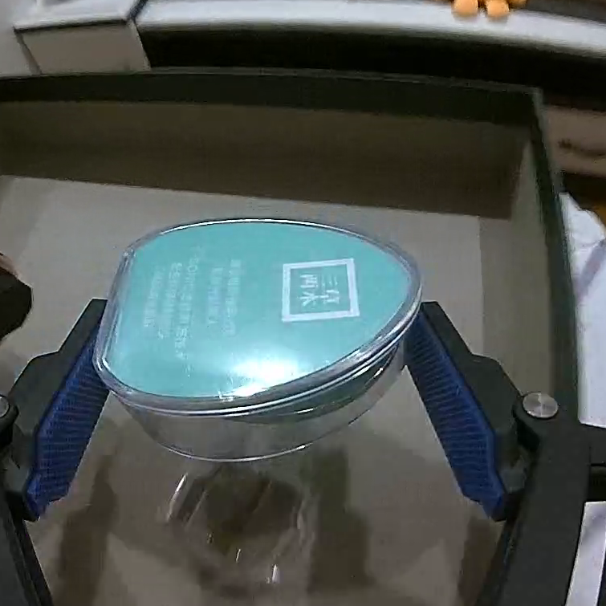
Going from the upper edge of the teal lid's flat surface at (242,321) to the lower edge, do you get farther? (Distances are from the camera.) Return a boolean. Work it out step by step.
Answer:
Normal (right, down, forward): x=-0.06, y=-0.52, z=-0.85
Result: false
